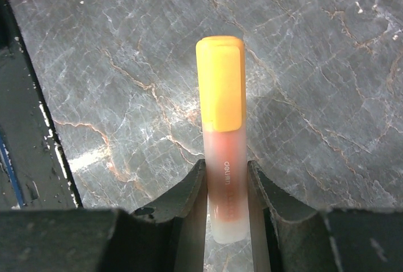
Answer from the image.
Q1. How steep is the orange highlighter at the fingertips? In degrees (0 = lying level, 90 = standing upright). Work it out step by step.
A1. Ends: upper x=218, y=35; lower x=230, y=243
Axis, lower to upper (right, down, forward): (-0.08, -0.94, -0.32)
Up: (-0.33, 0.00, -0.95)
Result: 19 deg.

